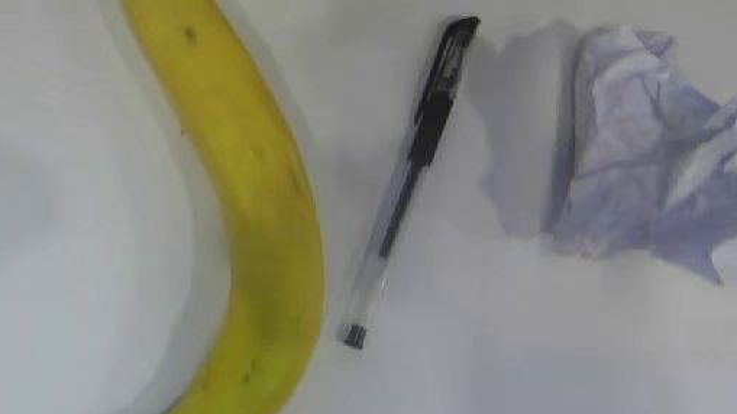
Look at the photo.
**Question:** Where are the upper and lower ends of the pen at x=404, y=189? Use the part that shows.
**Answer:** x=470, y=16 and x=346, y=345

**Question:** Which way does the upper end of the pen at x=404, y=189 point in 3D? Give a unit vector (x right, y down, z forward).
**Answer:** [0.34, -0.92, 0.20]

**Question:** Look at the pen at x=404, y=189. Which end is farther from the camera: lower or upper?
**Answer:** Upper

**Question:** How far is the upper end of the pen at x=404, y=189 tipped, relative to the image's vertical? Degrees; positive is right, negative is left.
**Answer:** 21

